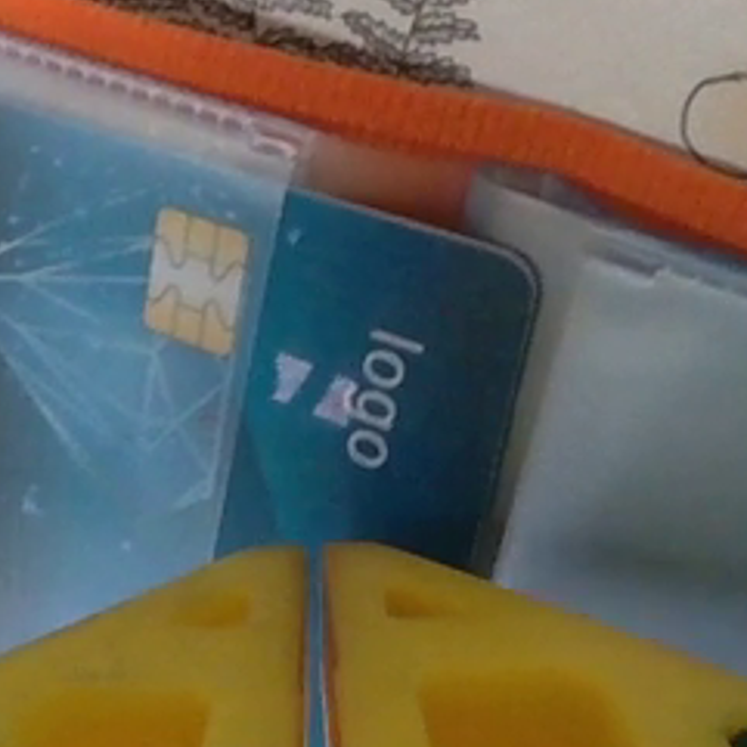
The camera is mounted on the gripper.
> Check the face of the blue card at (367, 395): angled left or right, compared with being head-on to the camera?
left
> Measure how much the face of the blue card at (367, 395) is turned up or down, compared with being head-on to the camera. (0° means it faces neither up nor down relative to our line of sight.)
22 degrees down
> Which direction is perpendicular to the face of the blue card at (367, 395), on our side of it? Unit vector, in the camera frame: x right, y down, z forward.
[-0.38, 0.33, -0.87]
